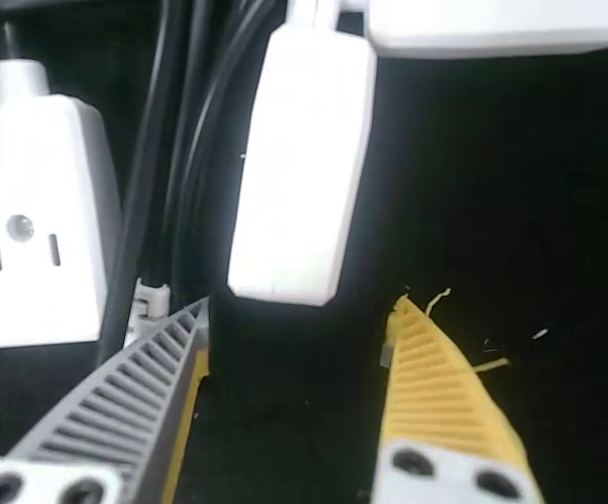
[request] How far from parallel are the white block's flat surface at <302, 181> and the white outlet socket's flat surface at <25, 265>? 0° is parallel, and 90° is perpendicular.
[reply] 5 degrees
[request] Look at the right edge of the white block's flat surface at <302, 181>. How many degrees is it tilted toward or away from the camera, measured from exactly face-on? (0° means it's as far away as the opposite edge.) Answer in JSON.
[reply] {"direction": "away", "degrees": 2}
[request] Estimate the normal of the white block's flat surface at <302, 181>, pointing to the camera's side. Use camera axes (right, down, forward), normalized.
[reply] [0.04, 0.16, -0.99]
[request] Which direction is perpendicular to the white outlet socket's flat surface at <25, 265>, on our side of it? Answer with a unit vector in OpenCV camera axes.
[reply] [0.09, 0.22, -0.97]
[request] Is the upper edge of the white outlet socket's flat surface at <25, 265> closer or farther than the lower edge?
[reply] closer
